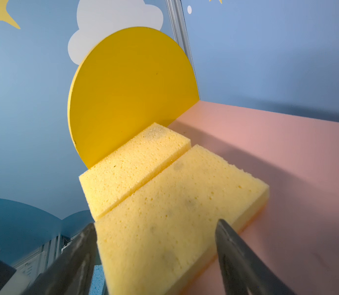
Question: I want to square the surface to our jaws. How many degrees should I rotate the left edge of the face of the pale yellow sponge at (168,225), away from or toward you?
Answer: Turn it toward me by 20°

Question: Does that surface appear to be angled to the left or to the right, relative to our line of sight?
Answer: To the left

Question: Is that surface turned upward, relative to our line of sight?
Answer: Yep

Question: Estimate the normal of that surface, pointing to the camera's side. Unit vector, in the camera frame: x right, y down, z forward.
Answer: x=-0.27, y=-0.74, z=-0.61

